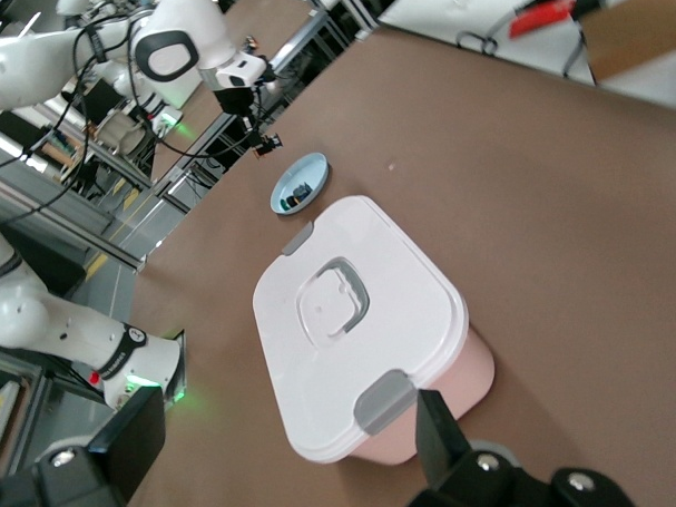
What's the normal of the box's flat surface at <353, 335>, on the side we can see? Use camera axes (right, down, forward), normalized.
(-0.62, -0.50, -0.60)
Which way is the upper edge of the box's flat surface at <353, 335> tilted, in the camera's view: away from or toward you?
away
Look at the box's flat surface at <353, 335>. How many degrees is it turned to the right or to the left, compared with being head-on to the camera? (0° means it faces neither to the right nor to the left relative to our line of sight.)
left by 40 degrees
